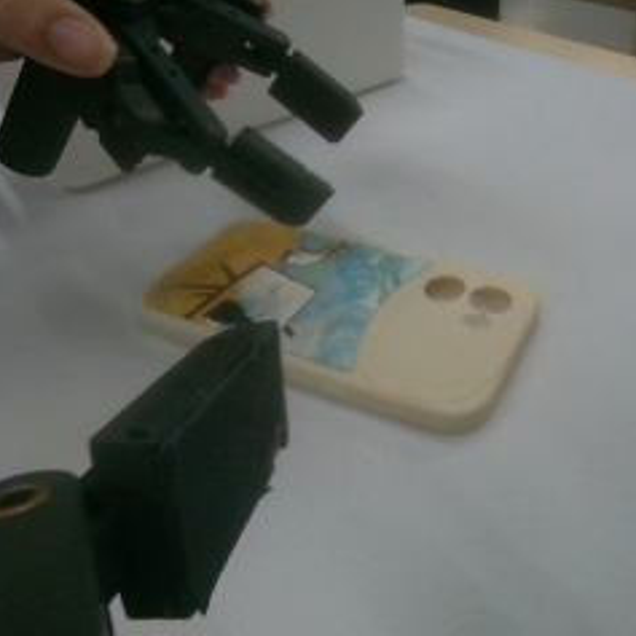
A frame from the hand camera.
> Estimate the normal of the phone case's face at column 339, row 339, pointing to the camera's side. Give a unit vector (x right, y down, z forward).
x=-0.20, y=-0.66, z=-0.72
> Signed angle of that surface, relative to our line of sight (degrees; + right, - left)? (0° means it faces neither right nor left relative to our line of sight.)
-13
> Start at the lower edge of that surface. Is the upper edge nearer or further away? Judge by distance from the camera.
Further away.
